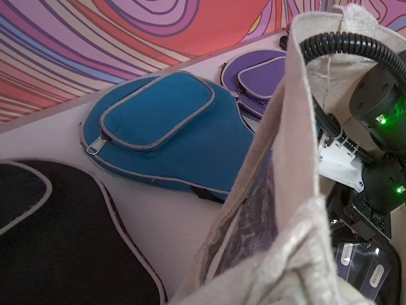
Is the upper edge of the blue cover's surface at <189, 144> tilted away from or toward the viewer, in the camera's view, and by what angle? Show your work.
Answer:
Normal (right, down, forward): (-0.11, -0.49, -0.87)
Result: 31 degrees away from the viewer
